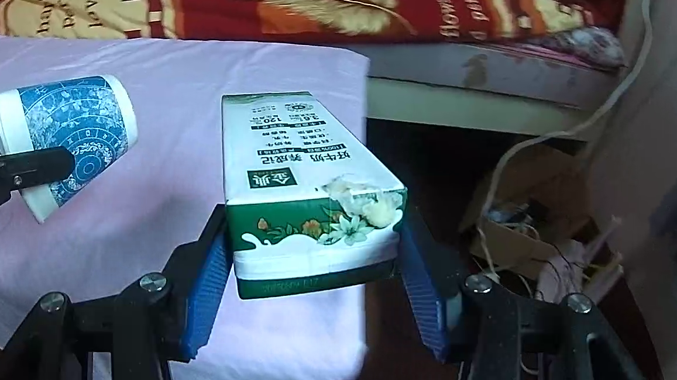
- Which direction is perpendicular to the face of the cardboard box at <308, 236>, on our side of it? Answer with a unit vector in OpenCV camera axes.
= [0.23, 0.34, -0.91]
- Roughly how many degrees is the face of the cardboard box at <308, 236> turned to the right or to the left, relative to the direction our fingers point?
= 10 degrees to the right
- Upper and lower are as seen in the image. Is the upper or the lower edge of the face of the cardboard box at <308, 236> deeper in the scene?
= the lower edge
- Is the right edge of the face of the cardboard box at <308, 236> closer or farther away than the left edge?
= farther away
